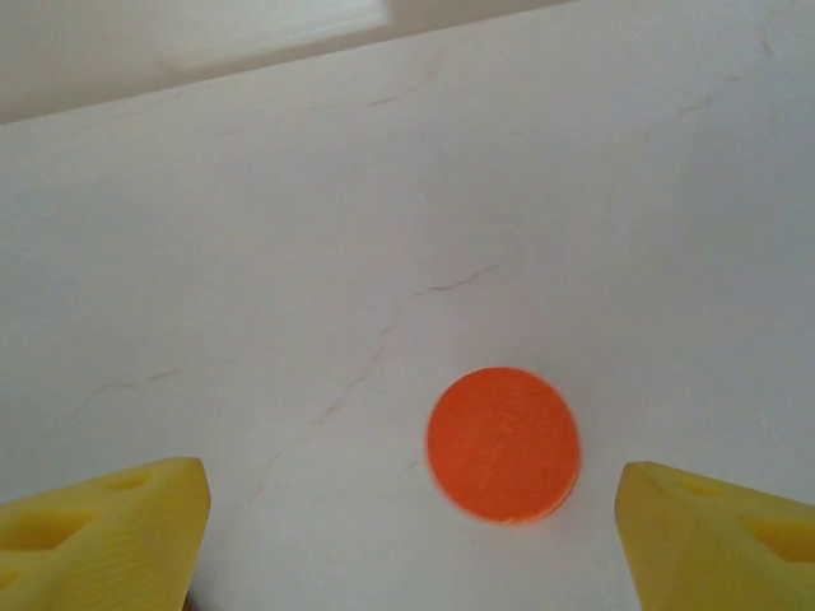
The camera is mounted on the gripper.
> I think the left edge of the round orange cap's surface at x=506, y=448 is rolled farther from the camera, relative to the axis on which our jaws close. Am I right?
Yes
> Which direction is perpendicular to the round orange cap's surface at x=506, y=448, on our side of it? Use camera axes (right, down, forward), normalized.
[-0.28, -0.39, -0.88]
